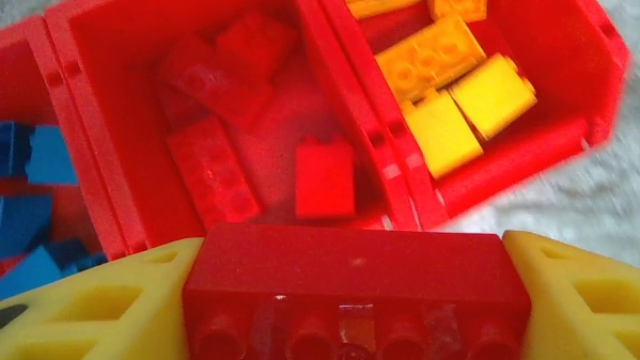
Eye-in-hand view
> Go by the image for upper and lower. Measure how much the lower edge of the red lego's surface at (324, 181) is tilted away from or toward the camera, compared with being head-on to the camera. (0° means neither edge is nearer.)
0 deg.
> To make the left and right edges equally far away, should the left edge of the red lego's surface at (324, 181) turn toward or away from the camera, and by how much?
Turn it toward the camera by 5 deg.
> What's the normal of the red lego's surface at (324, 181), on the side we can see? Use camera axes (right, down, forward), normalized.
[-0.10, 0.01, -1.00]
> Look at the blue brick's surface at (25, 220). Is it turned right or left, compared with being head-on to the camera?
Right.
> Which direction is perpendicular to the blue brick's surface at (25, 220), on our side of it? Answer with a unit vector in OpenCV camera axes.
[1.00, 0.00, 0.00]
